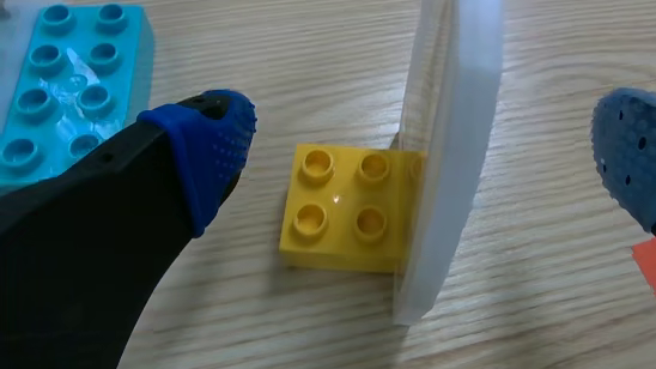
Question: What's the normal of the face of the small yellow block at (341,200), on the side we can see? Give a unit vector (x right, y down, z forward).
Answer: x=-0.03, y=-0.35, z=-0.94

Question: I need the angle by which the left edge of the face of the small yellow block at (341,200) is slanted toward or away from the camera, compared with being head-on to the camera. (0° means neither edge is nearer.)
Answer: 0°

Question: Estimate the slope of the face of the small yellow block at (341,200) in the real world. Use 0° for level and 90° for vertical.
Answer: 2°

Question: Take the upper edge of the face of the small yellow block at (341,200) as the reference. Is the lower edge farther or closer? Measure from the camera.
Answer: Closer

